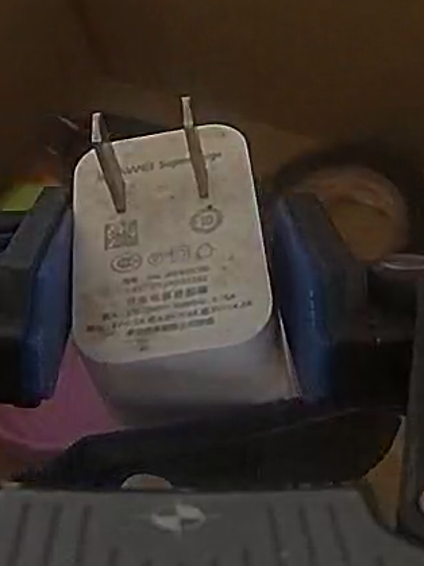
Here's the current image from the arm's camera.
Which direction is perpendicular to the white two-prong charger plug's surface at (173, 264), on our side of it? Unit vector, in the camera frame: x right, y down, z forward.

x=-0.15, y=-0.43, z=-0.89

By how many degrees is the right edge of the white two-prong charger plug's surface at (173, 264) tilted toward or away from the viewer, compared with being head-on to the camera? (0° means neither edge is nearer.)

12° toward

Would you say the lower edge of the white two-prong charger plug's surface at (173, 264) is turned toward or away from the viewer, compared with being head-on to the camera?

toward

